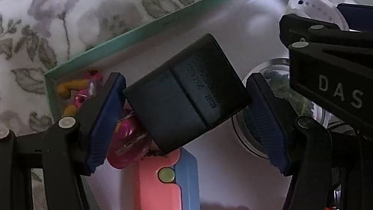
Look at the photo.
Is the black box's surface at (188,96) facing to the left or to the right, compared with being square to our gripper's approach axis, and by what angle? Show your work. Normal (right, down, forward): [0.09, 0.13, -0.99]
Fingers: [-0.02, -0.60, 0.80]
Result: 4° to the right
